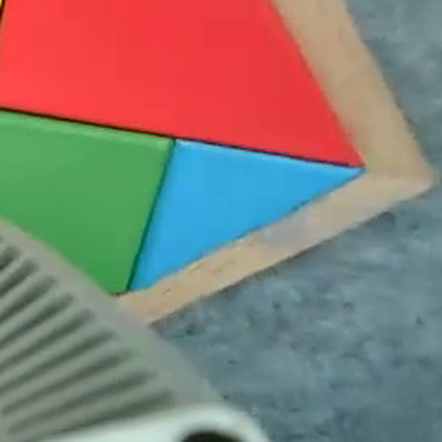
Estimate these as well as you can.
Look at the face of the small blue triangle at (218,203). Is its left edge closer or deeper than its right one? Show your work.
Normal (right, down, forward): [0.25, 0.57, -0.78]
Result: Closer.
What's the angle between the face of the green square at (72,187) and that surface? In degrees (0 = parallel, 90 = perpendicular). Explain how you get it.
Normal (right, down, forward): [0.25, 0.57, -0.78]
Other normal: [0.25, 0.57, -0.78]
Result: 0°.
